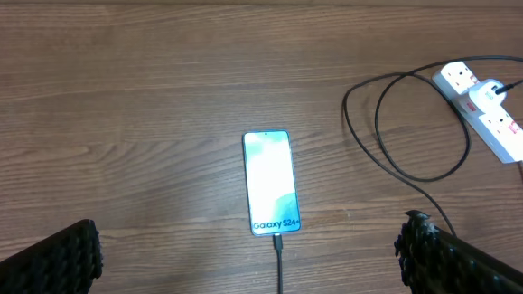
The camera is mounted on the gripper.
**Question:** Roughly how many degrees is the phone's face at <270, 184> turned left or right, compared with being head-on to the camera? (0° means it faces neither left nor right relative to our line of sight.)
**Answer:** right by 13°

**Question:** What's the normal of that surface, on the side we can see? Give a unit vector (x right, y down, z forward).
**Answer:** x=0.20, y=-0.22, z=-0.95

